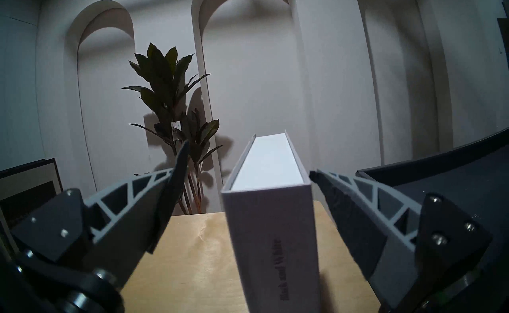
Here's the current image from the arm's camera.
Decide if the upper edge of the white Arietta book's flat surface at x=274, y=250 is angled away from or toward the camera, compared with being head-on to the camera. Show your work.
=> Normal (right, down, forward): (-0.08, 0.27, -0.96)
Result: Toward.
